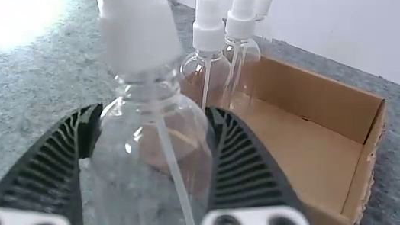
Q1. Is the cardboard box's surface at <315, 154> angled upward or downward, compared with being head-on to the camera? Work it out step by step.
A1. Normal (right, down, forward): x=0.10, y=-0.76, z=-0.64
Result: Up

